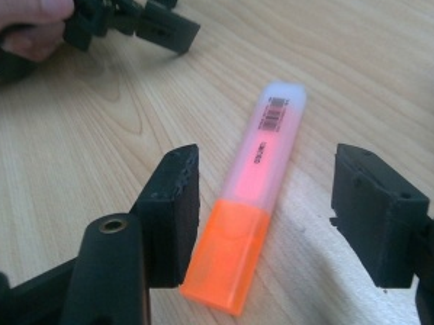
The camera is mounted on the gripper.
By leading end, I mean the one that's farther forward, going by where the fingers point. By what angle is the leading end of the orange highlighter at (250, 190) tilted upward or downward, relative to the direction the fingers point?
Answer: up by 38 degrees
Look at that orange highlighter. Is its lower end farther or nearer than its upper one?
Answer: nearer
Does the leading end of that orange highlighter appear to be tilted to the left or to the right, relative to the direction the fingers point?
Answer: right
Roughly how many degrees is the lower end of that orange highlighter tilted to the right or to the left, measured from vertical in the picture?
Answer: left by 21 degrees
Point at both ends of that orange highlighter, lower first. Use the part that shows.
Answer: (207, 305) and (290, 82)
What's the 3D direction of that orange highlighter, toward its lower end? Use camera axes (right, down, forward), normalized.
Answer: [-0.37, 0.80, -0.47]
